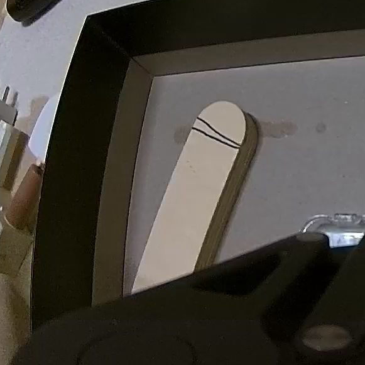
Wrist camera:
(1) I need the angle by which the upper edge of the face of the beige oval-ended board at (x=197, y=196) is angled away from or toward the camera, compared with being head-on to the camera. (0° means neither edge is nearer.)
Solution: Away by 16 deg
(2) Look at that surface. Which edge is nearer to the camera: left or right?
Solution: Right
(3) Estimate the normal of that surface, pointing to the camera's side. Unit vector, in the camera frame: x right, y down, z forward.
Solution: [-0.55, -0.26, -0.79]
